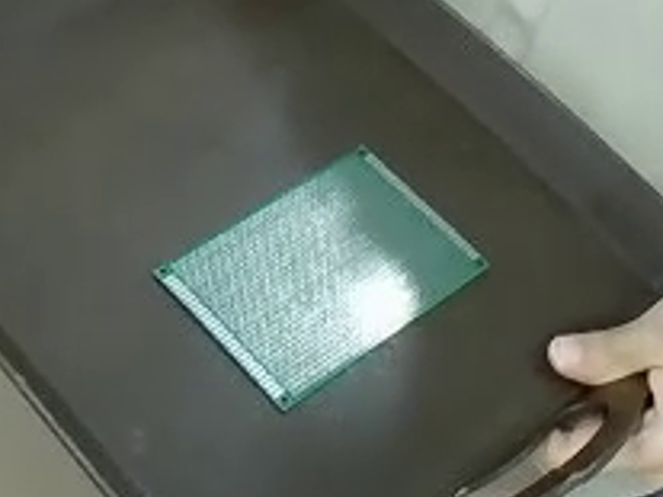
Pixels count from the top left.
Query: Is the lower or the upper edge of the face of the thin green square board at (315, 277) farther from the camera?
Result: Upper.
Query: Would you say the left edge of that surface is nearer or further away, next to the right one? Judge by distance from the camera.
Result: Nearer.
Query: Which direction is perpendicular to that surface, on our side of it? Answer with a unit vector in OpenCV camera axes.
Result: x=0.18, y=-0.61, z=-0.78
